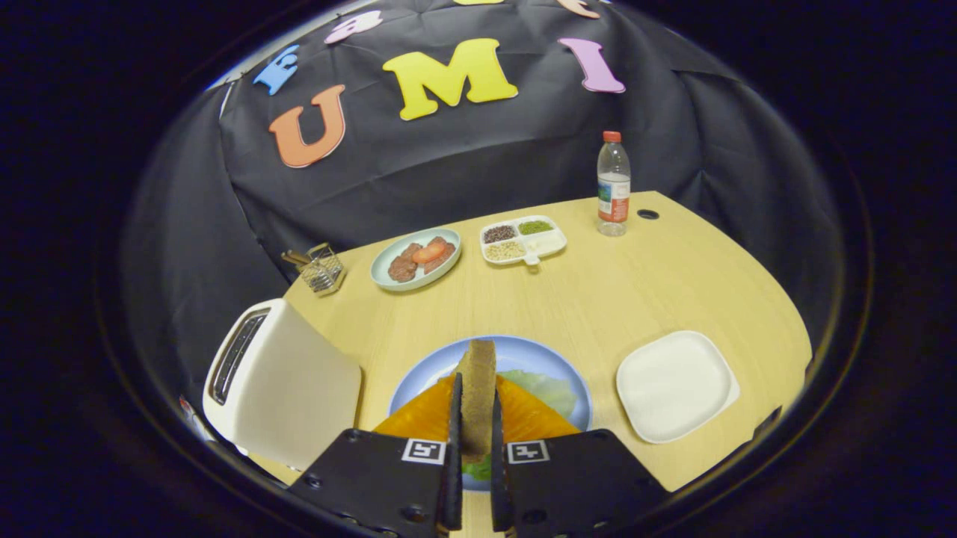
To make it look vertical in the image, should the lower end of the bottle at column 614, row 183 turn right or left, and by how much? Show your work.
Ends: lower column 611, row 235; upper column 611, row 131
Result: 0 degrees.
